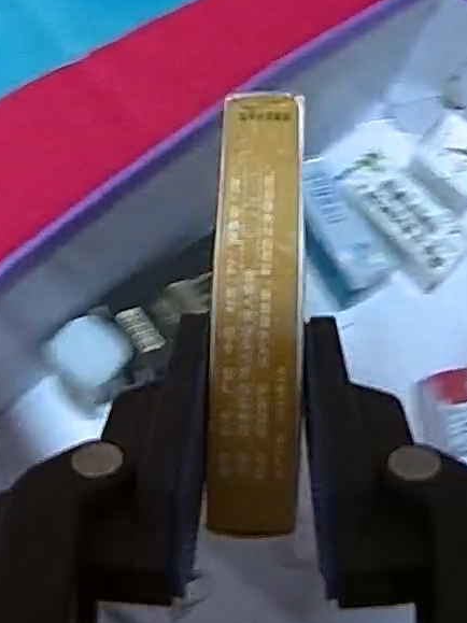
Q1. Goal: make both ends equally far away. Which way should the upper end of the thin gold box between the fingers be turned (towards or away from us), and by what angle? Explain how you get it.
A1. Ends: upper (x=265, y=92); lower (x=251, y=538)
Axis, lower to upper (right, down, forward): [0.04, -0.98, 0.19]
Result: Turn it towards us by 12°.

